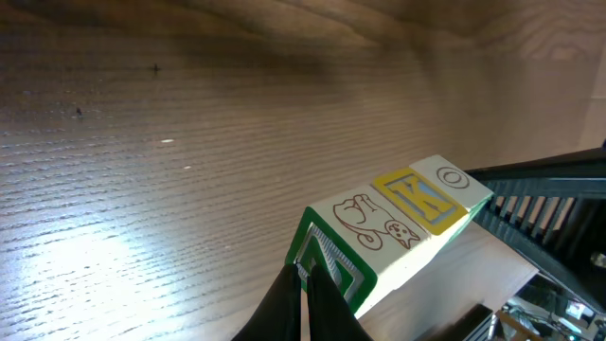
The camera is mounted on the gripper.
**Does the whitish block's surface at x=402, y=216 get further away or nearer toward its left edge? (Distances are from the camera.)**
nearer

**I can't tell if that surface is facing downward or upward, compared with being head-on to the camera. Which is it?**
upward

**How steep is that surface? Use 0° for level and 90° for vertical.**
66°

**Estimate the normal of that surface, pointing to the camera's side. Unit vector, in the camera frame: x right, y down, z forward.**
(0.22, -0.78, -0.58)

